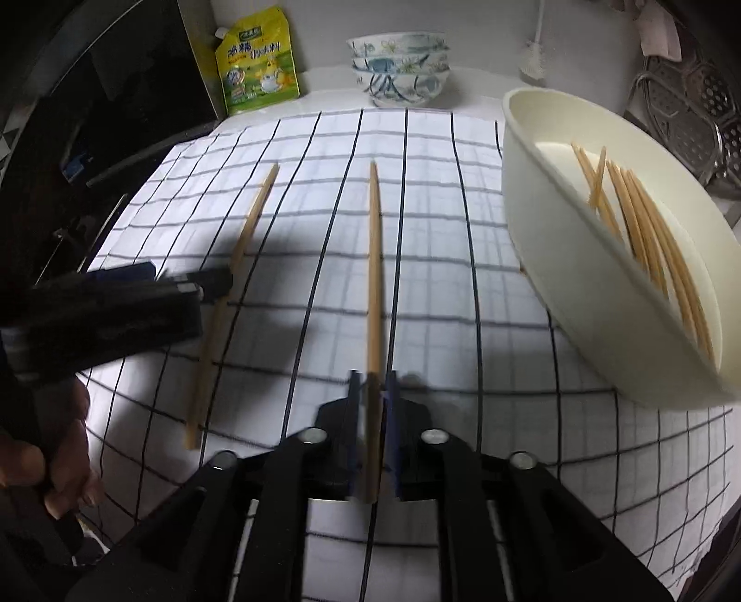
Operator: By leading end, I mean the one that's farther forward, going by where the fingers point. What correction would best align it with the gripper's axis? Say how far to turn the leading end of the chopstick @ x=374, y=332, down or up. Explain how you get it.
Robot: Ends: upper x=375, y=161; lower x=372, y=502
Axis, lower to upper (right, down, forward): (0.02, -0.86, 0.51)
Fingers: (0.00, -0.21, 0.98)
Result: Turn it 47° down.
